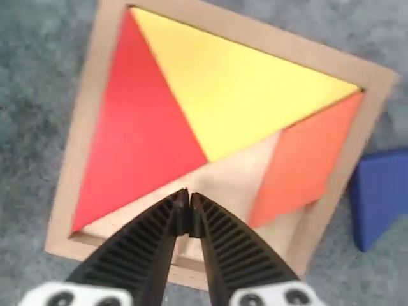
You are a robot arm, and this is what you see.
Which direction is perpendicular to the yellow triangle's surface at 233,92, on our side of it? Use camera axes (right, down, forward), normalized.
[0.06, 0.24, -0.97]
